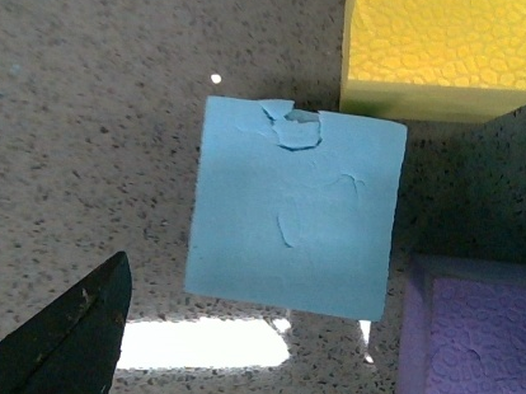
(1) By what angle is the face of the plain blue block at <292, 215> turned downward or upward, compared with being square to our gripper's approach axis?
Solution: 34 deg up.
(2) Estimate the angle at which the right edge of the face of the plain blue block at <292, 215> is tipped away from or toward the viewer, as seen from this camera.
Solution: 4 deg toward.
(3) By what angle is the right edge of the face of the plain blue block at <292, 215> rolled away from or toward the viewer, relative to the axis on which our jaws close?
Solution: 4 deg toward.
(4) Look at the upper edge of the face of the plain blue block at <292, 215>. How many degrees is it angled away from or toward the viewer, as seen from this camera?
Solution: 3 deg toward.
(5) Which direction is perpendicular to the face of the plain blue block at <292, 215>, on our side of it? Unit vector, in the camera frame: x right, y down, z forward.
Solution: (-0.12, 0.02, -0.99)
